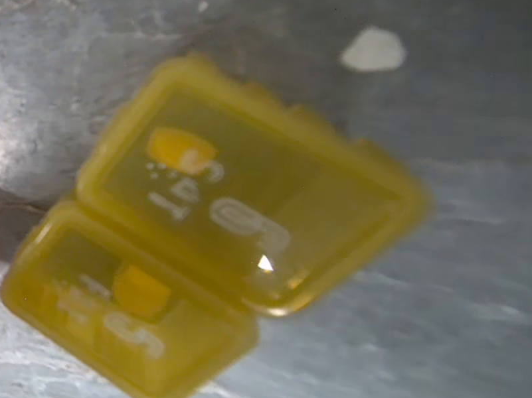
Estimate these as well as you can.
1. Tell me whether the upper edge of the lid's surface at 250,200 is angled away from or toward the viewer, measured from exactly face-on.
toward the viewer
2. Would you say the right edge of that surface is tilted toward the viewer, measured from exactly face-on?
no
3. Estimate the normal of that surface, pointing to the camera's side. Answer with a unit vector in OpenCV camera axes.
[0.18, 0.40, -0.90]
